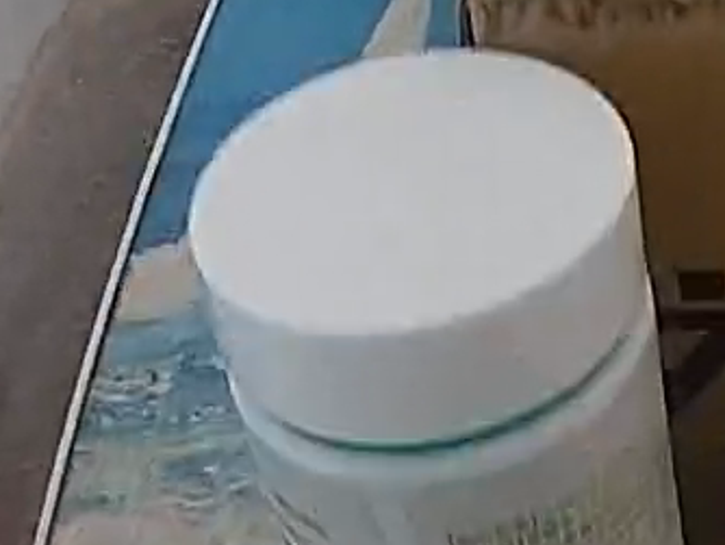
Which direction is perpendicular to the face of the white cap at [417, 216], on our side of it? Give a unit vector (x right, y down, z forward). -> x=-0.18, y=-0.72, z=-0.67
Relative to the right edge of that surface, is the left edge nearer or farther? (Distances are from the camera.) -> Farther
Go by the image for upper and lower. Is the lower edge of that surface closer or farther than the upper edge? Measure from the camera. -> Closer
